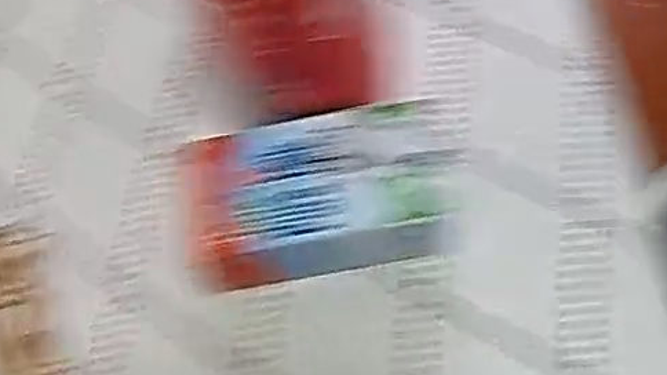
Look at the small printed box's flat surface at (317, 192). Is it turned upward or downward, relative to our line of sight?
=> up
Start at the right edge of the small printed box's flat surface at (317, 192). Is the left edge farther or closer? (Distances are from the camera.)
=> farther
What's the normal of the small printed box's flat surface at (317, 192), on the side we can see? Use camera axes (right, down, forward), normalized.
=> [-0.18, -0.47, -0.87]
